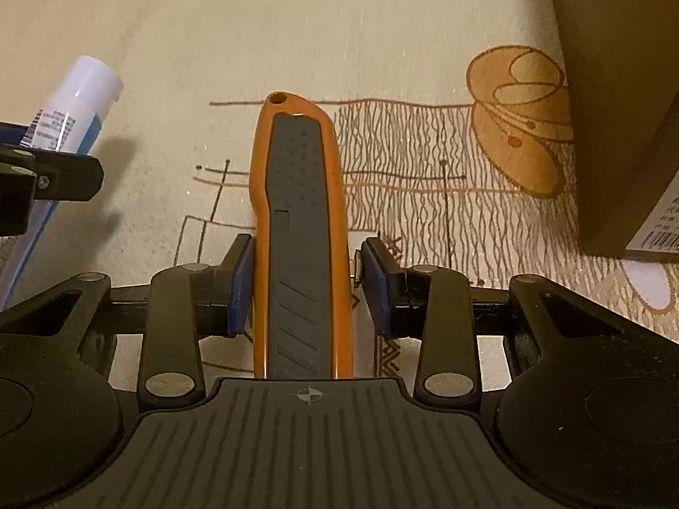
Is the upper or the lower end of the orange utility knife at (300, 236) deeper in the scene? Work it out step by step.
Ends: upper (294, 92); lower (306, 379)
Axis, lower to upper (right, down, forward): x=-0.08, y=-0.89, z=0.44
Result: Upper
